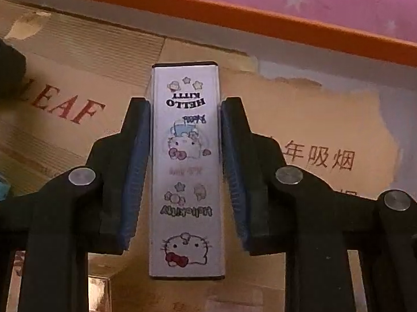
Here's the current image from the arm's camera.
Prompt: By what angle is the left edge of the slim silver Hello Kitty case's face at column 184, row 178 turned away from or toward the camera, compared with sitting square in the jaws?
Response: 7 degrees away

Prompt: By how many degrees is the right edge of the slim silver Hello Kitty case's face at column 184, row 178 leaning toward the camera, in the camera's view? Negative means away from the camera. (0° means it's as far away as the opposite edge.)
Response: 8

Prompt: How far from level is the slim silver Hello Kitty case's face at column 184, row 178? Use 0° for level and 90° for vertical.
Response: 3 degrees

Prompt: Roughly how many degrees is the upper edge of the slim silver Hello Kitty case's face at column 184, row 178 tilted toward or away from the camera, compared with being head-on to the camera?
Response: 5 degrees away

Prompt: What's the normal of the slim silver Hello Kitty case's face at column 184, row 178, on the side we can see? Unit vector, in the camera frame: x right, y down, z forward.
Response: (-0.07, -0.15, -0.99)

